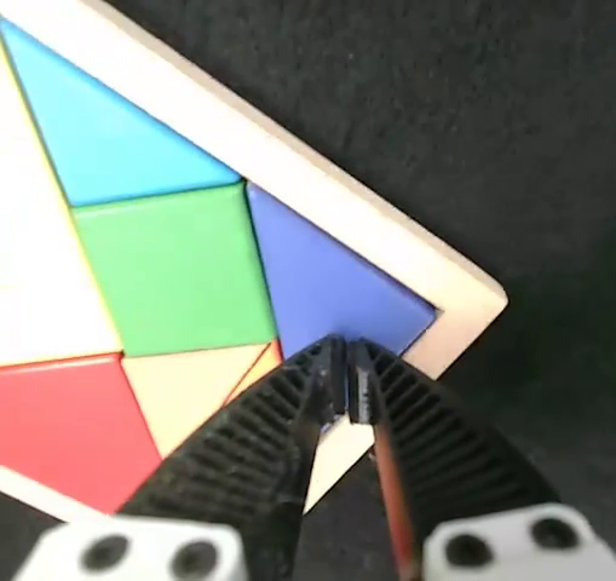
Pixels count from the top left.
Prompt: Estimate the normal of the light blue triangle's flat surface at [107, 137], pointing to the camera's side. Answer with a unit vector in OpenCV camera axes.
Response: x=-0.14, y=0.44, z=-0.88

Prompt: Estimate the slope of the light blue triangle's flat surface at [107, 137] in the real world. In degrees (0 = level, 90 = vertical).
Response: 2°

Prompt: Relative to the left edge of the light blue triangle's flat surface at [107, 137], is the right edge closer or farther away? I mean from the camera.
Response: closer

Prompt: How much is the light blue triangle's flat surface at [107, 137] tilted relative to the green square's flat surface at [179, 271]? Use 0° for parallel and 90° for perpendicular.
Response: 1°

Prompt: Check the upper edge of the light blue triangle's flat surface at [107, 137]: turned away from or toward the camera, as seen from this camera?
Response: toward

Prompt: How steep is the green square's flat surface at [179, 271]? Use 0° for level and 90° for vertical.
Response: 1°

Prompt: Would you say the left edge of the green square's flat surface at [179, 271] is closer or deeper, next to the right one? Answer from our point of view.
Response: deeper

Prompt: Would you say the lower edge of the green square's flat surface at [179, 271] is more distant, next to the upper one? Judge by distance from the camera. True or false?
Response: true

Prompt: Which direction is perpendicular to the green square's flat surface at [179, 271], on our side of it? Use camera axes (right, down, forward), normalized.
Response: x=-0.15, y=0.43, z=-0.89

